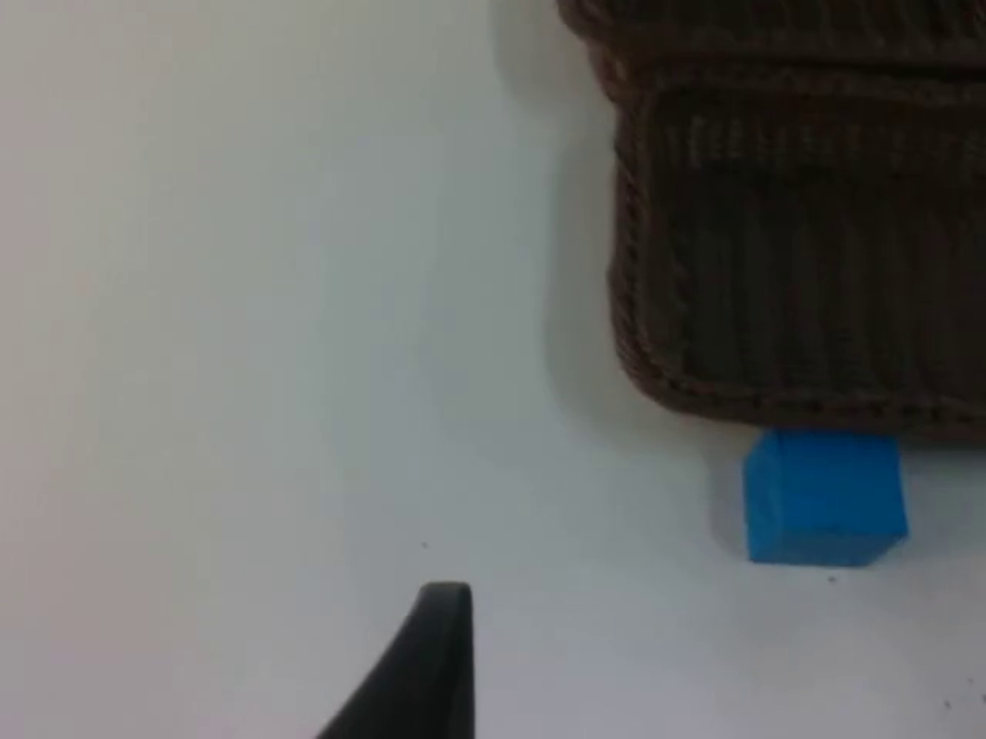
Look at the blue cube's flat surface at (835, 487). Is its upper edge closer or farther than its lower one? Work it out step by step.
Normal (right, down, forward): x=0.02, y=-0.47, z=-0.88
Result: Farther.

